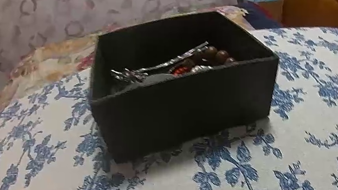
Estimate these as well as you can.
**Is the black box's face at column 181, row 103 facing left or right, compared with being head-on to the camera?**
Right.

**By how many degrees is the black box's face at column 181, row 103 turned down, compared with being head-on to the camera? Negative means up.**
36

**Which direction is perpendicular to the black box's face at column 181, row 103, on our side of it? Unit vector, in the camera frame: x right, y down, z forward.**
(0.23, 0.54, -0.81)

